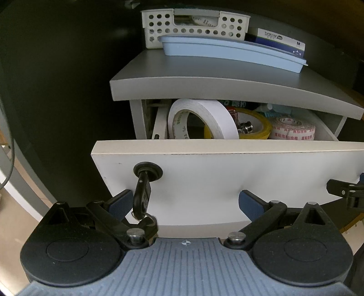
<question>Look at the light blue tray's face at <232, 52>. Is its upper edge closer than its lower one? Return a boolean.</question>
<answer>true</answer>
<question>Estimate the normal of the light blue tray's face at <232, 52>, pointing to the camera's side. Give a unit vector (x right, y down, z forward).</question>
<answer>(-0.06, 0.72, -0.69)</answer>
